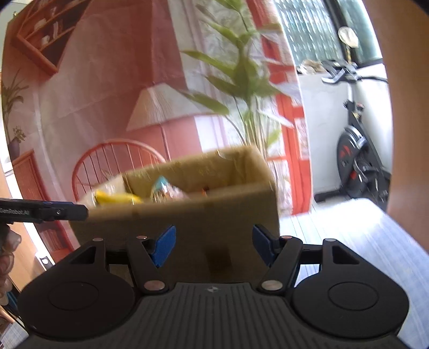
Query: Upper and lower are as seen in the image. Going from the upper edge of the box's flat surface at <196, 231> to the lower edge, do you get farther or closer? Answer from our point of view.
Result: farther
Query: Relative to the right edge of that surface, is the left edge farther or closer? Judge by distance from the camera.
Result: farther
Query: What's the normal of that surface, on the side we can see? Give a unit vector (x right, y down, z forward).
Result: [-0.08, 0.31, -0.95]
